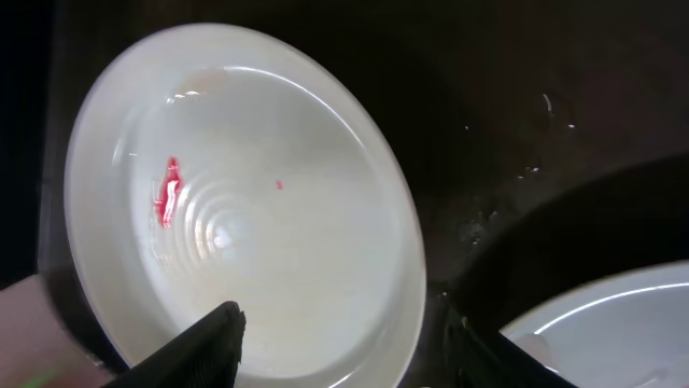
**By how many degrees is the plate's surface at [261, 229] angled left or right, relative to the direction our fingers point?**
left by 21 degrees

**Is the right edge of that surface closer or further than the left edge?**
closer

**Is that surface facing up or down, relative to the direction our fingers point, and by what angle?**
up by 16 degrees

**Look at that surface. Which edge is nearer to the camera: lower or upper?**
the upper edge

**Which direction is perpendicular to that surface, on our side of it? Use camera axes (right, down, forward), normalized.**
[-0.34, 0.14, -0.93]

